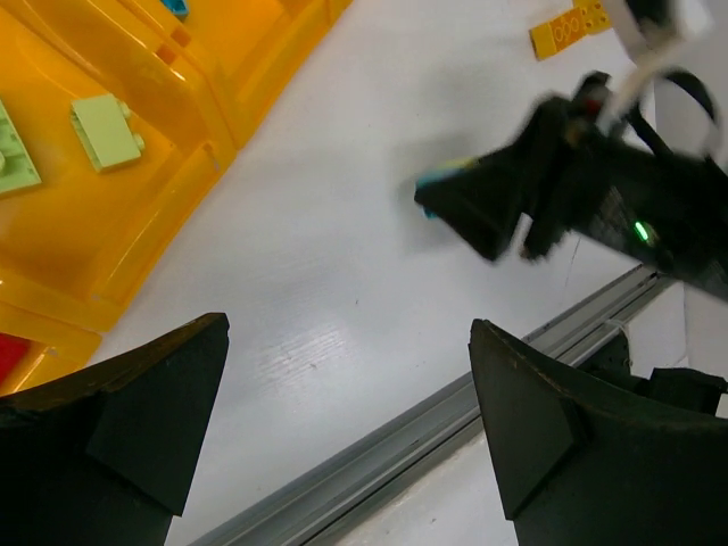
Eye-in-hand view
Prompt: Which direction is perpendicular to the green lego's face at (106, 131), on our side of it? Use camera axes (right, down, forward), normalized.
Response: [0.57, 0.08, -0.82]

